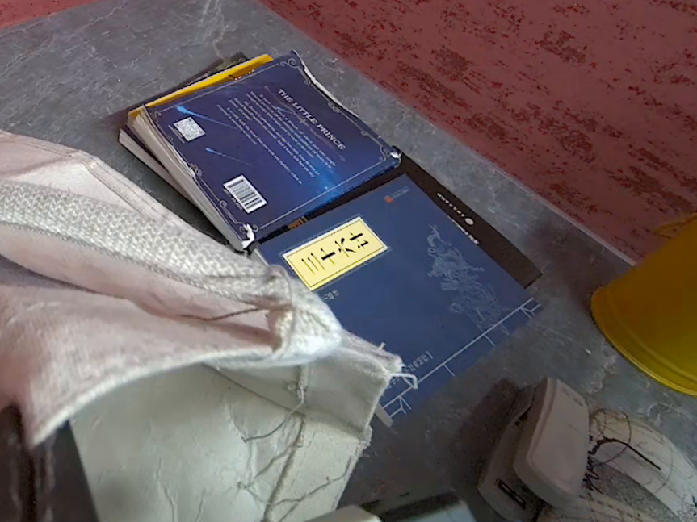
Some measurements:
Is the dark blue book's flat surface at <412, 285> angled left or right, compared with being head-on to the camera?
Right.
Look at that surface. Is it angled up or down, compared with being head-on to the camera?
Up.
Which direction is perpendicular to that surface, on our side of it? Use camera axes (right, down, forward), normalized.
[0.50, -0.51, -0.70]
